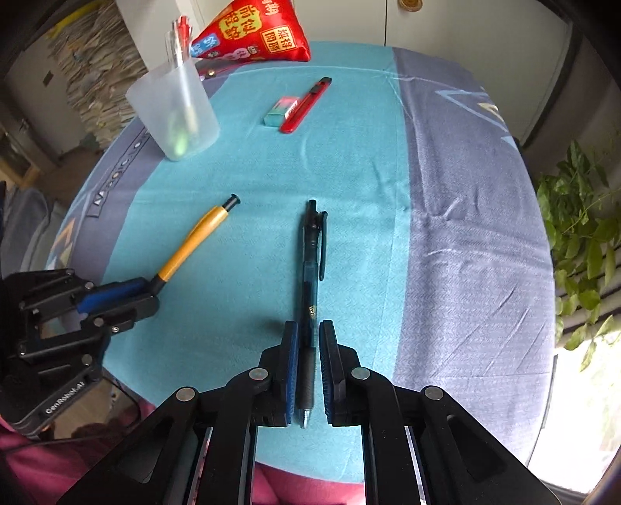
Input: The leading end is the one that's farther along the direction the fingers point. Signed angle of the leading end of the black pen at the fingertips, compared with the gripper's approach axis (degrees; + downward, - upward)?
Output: -52
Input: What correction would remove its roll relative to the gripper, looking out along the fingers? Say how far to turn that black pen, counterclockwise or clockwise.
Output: Turn it 5 degrees counterclockwise
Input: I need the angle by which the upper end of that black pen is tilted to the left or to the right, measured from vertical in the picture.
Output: 4 degrees to the right
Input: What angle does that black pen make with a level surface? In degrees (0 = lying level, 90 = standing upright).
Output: 2 degrees
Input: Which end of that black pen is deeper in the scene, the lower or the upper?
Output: The upper end
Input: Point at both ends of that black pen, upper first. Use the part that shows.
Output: x=316, y=200 and x=302, y=427
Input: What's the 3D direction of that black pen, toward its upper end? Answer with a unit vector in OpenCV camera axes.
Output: [0.06, -0.90, 0.44]
